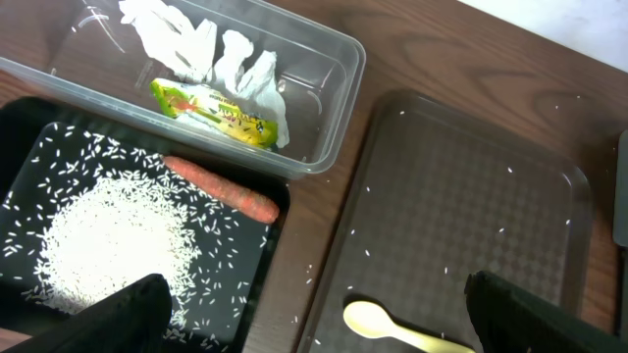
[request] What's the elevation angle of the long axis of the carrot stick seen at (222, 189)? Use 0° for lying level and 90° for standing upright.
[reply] 8 degrees.
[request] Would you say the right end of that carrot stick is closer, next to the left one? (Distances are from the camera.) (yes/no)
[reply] Yes.
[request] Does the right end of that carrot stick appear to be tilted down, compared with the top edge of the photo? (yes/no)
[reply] Yes.
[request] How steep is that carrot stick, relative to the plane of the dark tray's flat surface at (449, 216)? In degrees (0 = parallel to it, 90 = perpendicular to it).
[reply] 7 degrees.
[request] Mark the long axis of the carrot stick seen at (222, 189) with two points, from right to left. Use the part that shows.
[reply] (276, 218) and (164, 157)
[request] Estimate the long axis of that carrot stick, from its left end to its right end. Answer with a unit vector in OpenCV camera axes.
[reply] [0.88, 0.46, -0.08]
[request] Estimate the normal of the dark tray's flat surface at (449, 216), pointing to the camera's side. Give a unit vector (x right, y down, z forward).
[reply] [0.15, -0.19, -0.97]
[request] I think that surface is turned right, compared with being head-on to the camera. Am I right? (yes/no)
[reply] Yes.
